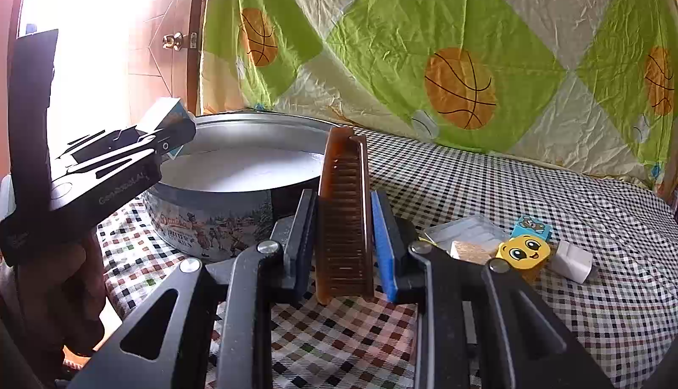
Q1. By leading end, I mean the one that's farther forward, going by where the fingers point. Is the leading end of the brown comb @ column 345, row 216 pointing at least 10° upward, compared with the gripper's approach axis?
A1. yes

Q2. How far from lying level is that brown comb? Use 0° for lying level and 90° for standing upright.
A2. 28°

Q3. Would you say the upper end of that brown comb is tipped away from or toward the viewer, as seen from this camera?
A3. away from the viewer

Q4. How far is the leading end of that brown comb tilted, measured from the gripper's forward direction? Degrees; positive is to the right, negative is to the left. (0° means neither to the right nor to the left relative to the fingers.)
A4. 1

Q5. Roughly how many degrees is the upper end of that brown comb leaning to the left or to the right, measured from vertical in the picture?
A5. 0°

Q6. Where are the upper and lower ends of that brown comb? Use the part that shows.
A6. column 346, row 127 and column 344, row 305

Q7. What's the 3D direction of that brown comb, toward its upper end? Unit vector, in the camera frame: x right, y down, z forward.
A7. (0.02, -0.85, 0.52)

